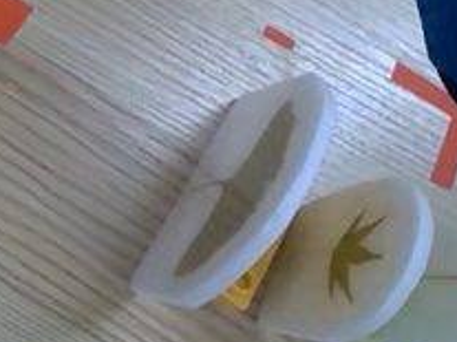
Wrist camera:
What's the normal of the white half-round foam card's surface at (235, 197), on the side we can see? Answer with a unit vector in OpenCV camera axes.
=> x=-0.78, y=-0.56, z=-0.29
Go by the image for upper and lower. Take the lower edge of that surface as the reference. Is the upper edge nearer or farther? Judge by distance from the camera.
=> Farther.
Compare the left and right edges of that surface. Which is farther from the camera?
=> The left edge.
